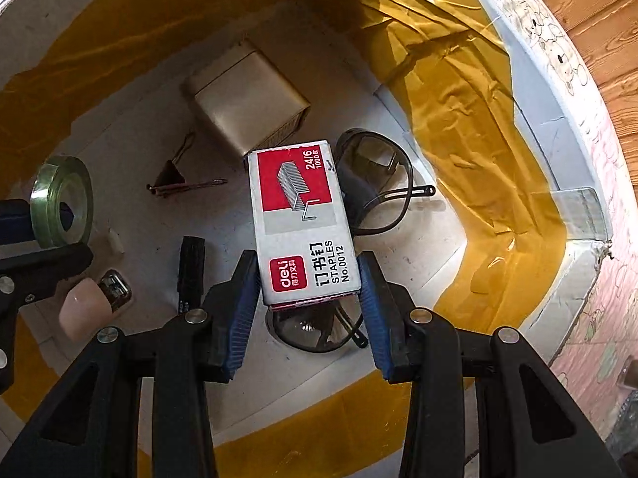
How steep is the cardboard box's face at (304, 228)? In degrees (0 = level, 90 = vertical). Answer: 23 deg
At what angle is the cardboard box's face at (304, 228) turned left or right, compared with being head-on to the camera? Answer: right by 1 deg
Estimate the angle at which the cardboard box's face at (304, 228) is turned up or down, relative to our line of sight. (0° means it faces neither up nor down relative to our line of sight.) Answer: up by 20 deg
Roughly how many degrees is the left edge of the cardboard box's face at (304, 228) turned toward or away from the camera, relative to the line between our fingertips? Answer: toward by 1 deg
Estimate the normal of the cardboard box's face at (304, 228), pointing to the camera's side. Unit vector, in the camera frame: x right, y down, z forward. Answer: [0.06, -0.31, -0.95]
